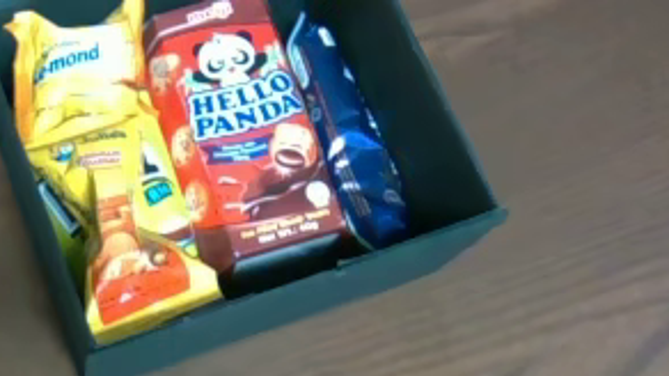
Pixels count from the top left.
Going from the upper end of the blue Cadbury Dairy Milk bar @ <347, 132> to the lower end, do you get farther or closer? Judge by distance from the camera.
Closer
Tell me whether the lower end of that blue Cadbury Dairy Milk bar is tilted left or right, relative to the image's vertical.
Right
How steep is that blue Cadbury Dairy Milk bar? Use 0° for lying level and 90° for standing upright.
1°
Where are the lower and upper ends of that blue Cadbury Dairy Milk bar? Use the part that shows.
<390, 243> and <301, 16>
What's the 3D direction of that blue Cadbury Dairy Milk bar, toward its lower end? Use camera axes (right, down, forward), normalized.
x=0.36, y=0.88, z=-0.31
